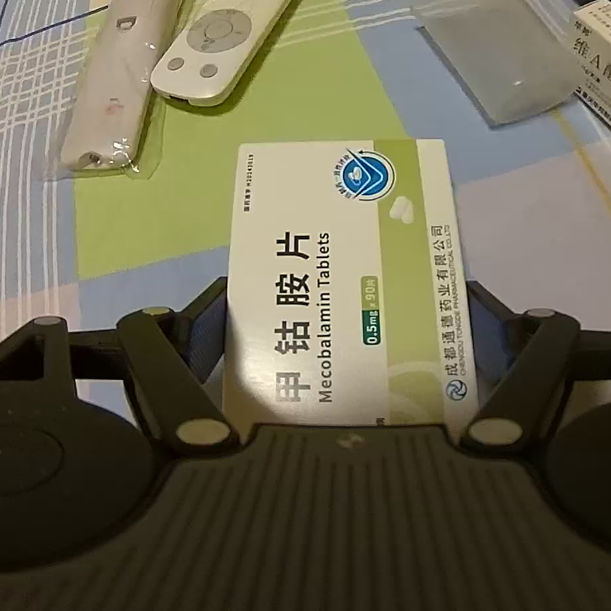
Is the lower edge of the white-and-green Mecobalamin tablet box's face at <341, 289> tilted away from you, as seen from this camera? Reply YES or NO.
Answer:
NO
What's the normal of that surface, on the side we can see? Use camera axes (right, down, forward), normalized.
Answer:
[-0.08, -0.26, -0.96]
